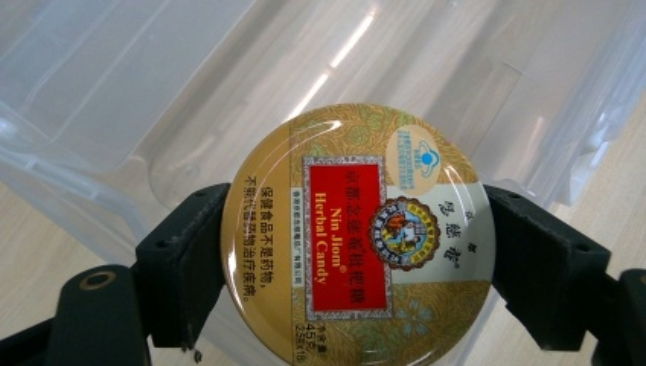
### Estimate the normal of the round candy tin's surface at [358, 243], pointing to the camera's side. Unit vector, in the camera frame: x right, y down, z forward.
(0.01, -0.14, -0.99)

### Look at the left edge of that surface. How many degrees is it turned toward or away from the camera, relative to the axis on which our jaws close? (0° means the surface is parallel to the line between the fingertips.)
Toward by 1 degree.

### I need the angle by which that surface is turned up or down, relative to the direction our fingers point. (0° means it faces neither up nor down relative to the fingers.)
Up by 26 degrees.

